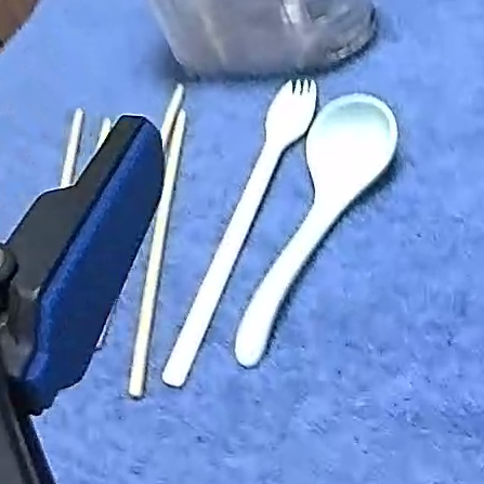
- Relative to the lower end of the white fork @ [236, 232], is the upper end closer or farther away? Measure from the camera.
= farther away
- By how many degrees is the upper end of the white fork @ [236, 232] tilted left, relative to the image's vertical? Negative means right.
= -24
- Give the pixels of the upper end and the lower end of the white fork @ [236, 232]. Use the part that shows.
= [306, 77] and [169, 385]
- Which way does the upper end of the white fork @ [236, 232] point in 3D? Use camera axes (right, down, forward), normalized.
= x=0.36, y=-0.83, z=0.43
